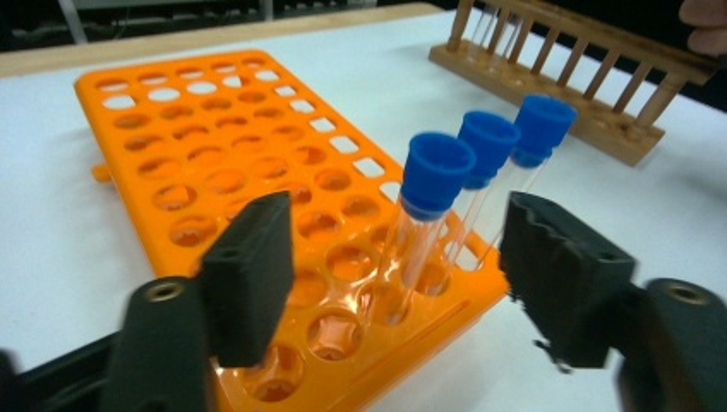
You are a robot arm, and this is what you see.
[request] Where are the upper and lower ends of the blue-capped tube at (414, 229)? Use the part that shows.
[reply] (448, 135) and (380, 324)
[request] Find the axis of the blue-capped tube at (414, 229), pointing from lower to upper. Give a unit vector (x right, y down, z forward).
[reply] [0.14, -0.69, -0.71]
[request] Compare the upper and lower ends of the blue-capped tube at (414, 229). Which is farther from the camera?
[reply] The lower end
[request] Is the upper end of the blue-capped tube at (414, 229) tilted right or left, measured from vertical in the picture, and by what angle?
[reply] 20° right
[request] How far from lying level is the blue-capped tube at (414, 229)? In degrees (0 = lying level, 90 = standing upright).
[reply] 89°
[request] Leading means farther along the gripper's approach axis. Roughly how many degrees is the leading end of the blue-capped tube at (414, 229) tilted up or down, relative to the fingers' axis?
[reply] 62° down
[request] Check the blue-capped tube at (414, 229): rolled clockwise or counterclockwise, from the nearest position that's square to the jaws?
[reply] Clockwise
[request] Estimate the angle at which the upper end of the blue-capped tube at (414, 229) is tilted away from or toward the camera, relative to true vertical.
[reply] 1° toward the camera
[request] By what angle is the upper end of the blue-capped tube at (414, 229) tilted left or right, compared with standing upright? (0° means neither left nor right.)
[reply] 1° right
